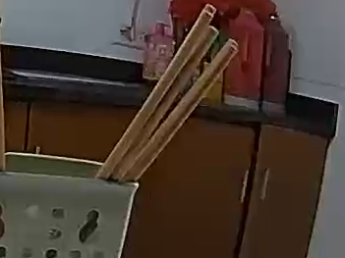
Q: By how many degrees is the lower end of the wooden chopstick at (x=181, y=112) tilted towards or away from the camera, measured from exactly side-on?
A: Away from the camera by 4 degrees
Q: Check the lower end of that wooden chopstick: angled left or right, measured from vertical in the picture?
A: Left
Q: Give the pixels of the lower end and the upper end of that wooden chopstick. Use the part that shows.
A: (x=125, y=182) and (x=235, y=41)
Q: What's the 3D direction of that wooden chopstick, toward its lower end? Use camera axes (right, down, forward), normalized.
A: [-0.64, 0.76, 0.10]
